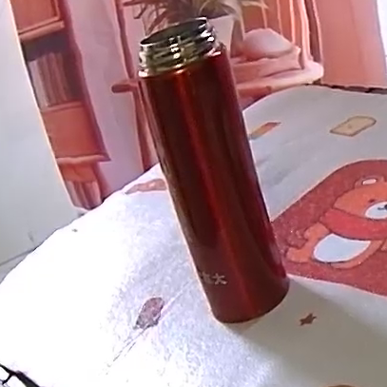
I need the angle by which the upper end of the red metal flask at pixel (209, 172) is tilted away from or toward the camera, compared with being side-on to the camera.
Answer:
20 degrees toward the camera
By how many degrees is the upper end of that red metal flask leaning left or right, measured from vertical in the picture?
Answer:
15 degrees left
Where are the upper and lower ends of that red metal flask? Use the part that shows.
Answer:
(175, 24) and (255, 317)
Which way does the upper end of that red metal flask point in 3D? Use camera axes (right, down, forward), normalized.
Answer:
x=-0.31, y=-0.89, z=-0.35
